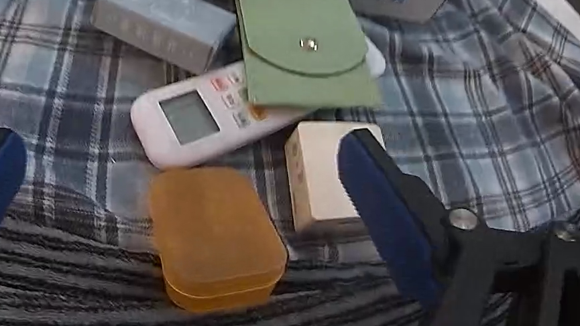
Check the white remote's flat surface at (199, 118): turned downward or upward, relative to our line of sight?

Up

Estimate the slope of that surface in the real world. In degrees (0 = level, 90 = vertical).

1 degree

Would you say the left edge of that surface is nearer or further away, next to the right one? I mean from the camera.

Nearer

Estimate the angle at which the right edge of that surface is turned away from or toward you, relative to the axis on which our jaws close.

Away by 6 degrees

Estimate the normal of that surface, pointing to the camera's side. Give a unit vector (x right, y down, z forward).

[0.32, -0.41, -0.85]

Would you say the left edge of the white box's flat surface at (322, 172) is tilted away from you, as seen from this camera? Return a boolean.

False

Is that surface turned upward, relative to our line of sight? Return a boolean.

True

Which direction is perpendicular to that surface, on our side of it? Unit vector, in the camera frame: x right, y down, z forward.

[0.33, -0.43, -0.84]

